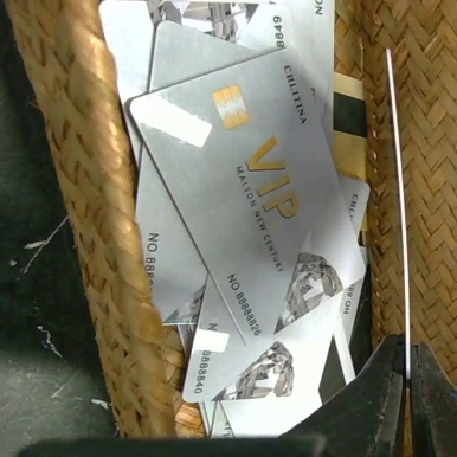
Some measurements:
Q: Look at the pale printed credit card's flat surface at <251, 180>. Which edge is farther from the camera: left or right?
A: The right edge.
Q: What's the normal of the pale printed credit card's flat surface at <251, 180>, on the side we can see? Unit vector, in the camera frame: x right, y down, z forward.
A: (0.39, 0.18, -0.90)
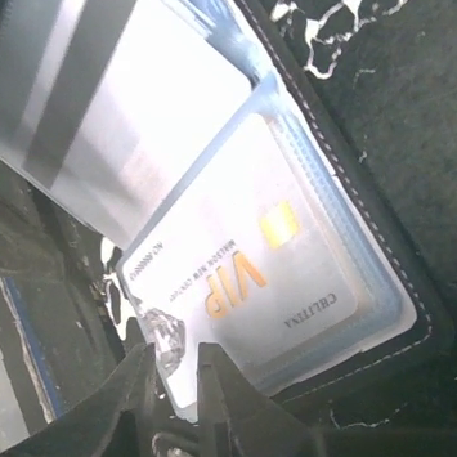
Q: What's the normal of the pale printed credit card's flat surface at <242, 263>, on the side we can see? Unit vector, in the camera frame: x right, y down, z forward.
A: (-0.73, 0.12, -0.67)
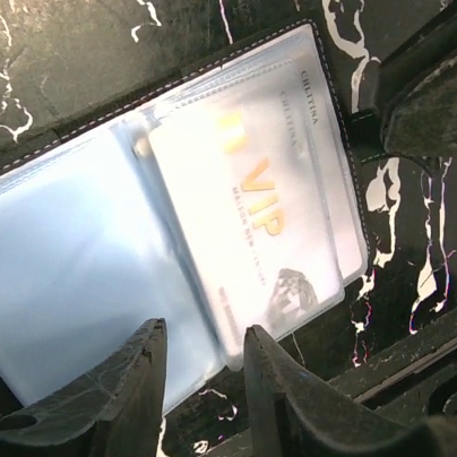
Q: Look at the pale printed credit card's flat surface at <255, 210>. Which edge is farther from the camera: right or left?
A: The right edge.
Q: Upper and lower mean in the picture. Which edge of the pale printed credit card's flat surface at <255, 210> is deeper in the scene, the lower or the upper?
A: The lower edge.
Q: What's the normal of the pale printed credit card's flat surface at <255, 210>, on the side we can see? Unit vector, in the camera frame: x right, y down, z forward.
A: (0.50, 0.18, -0.85)
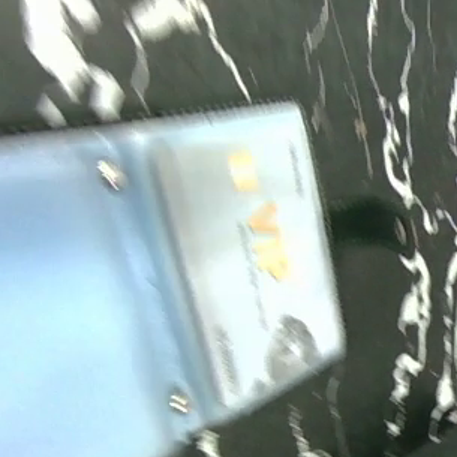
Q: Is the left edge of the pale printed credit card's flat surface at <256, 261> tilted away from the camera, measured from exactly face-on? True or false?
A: False.
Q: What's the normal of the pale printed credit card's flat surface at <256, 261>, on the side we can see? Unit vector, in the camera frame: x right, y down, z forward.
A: (0.62, 0.03, -0.78)
